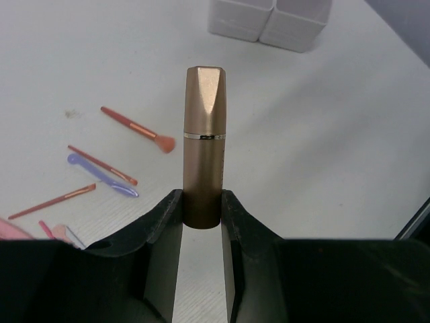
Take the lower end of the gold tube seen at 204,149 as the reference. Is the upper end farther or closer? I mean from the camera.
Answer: Closer
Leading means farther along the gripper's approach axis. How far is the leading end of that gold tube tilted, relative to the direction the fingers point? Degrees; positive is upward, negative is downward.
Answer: 54
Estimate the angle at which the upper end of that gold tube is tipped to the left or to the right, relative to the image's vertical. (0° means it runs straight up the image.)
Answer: To the right by 2 degrees
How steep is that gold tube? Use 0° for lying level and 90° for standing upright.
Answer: 31 degrees
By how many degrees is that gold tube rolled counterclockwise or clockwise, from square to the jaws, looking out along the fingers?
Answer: Clockwise by 3 degrees
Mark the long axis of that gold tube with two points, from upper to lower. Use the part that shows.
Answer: 207,67 and 201,228
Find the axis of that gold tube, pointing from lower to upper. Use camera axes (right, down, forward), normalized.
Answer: x=0.04, y=-0.97, z=-0.23
